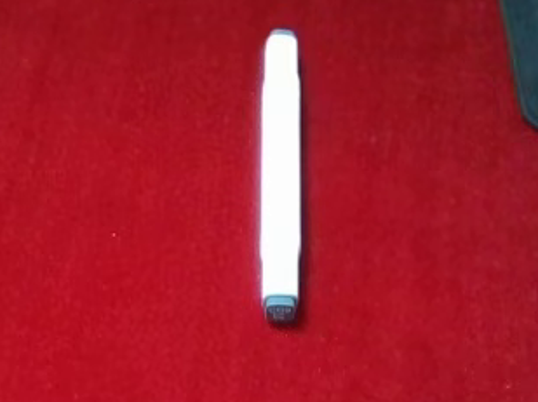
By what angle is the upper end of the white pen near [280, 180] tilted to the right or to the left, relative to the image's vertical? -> 0 degrees
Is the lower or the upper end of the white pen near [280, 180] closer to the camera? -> the lower end
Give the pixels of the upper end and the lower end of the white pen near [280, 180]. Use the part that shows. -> [280, 30] and [279, 322]
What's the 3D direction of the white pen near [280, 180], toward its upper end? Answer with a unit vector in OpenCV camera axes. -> [0.00, -0.82, 0.57]
